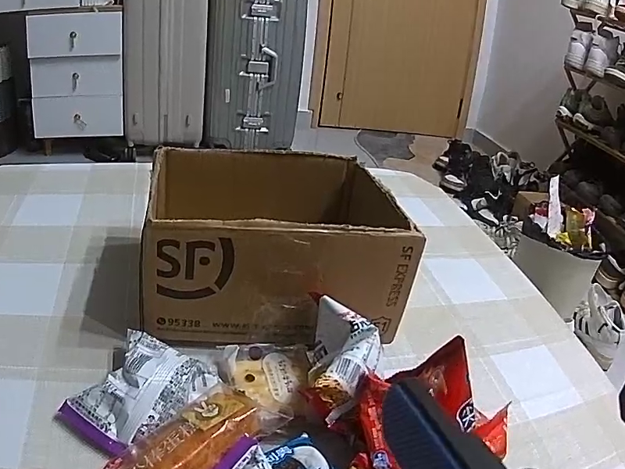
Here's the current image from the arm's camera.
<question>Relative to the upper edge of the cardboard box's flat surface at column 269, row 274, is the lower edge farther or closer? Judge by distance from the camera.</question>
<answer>farther</answer>
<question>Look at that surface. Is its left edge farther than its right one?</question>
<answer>no</answer>
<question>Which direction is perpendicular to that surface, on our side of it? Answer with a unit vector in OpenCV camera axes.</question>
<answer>(0.20, 0.46, -0.86)</answer>
